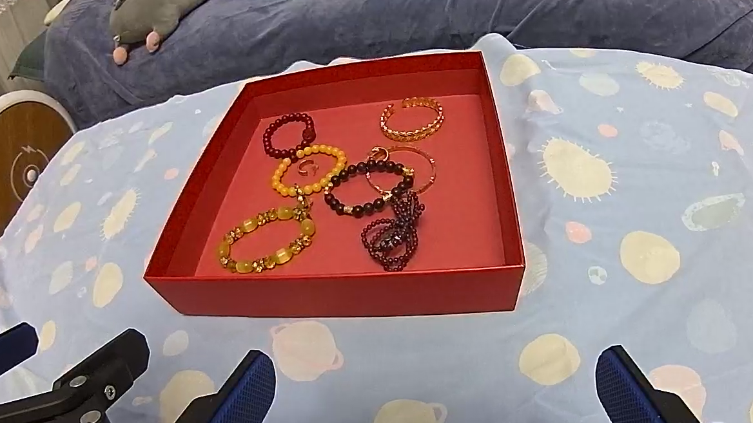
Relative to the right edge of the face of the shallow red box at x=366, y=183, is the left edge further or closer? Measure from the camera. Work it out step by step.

Normal (right, down, forward): x=-0.19, y=-0.65, z=-0.73
Result: further

